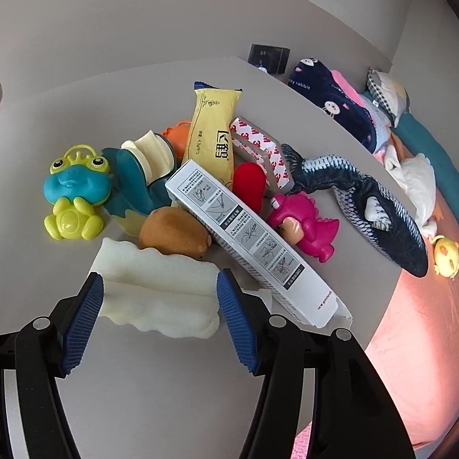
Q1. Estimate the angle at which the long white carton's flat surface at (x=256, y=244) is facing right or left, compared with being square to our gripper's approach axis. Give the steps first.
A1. Normal (right, down, forward): (0.12, -0.13, -0.98)
Fingers: (-0.28, -0.31, 0.91)
Result: Left by 11°.

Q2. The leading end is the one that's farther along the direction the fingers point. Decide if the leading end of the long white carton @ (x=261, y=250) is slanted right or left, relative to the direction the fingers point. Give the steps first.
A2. Ends: left (x=176, y=171); right (x=338, y=332)
Axis, right to left (right, down, forward): (-0.73, -0.68, 0.00)
Fingers: (-0.28, -0.31, 0.91)
Result: Left.

